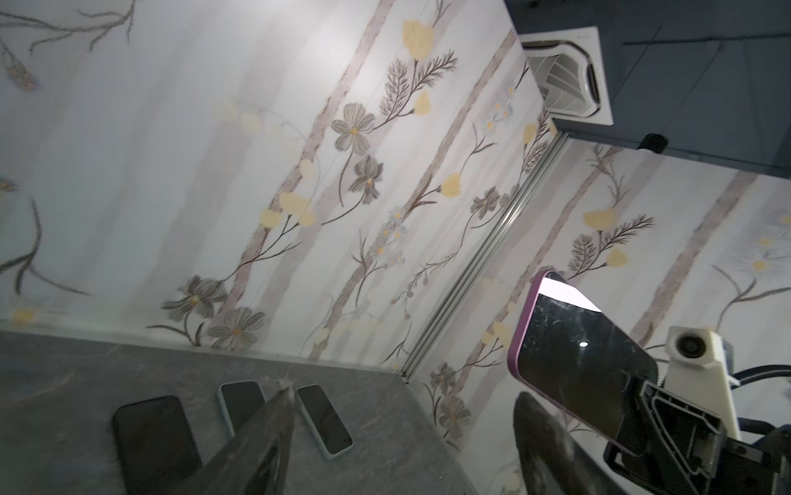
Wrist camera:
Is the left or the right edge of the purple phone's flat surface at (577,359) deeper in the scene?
Right
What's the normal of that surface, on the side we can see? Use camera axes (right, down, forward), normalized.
[0.38, -0.11, -0.92]
